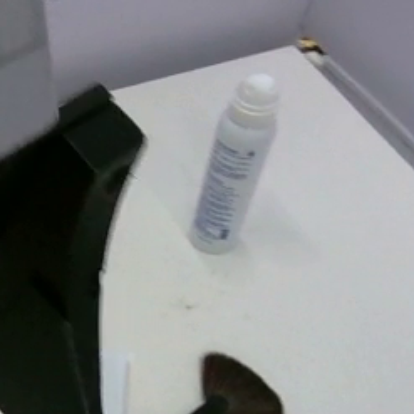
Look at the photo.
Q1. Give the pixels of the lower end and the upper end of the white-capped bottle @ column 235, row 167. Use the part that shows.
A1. column 206, row 252 and column 266, row 75

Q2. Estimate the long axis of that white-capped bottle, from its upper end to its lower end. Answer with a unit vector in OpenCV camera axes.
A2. x=-0.22, y=0.75, z=0.62

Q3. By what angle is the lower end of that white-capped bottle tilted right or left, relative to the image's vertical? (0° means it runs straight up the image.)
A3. left by 19 deg

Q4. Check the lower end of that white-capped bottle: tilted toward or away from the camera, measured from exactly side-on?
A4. away

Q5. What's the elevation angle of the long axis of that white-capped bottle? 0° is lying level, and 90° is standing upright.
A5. 86 deg

